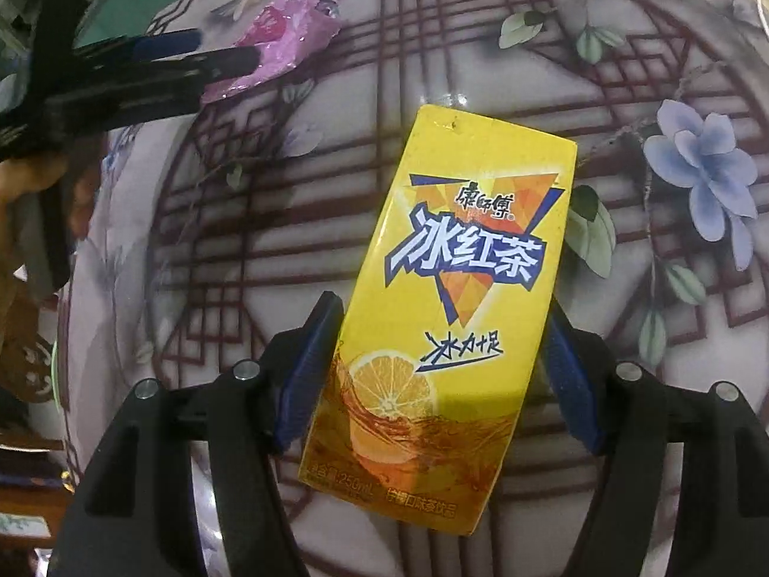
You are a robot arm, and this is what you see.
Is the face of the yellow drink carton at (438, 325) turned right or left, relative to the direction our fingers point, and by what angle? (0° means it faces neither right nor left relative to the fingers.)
5 degrees left
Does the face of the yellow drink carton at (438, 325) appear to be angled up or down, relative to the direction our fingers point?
up
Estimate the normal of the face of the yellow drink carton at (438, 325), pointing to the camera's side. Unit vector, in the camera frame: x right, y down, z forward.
(-0.21, -0.13, -0.97)
